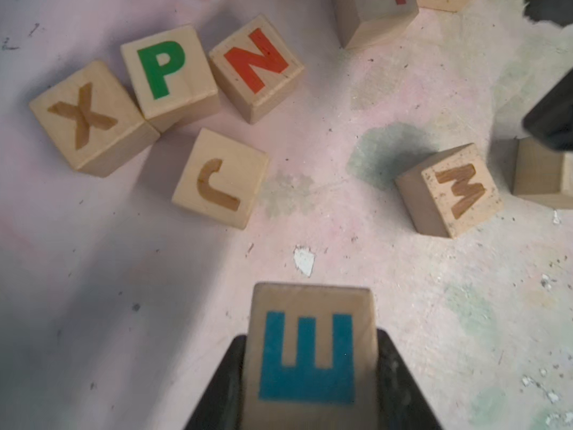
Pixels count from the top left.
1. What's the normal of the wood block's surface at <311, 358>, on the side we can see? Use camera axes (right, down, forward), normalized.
x=-0.04, y=-0.35, z=-0.93
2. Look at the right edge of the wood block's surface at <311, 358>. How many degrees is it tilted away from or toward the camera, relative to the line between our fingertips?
1 degree away
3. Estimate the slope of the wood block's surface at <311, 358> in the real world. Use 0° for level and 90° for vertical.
25 degrees
